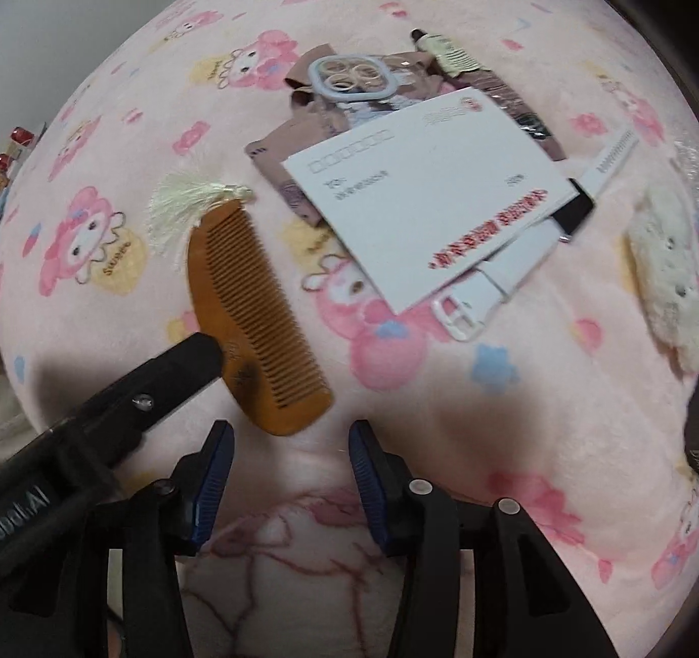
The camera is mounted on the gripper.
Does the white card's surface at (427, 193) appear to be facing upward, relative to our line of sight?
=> Yes.
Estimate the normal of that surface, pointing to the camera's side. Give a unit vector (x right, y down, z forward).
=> (0.00, -0.17, -0.99)
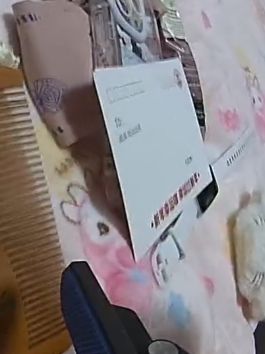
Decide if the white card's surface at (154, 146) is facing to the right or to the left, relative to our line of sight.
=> Right.
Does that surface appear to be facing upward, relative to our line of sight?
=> Yes.
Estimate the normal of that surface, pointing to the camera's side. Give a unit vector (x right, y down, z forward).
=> (0.88, -0.15, -0.45)
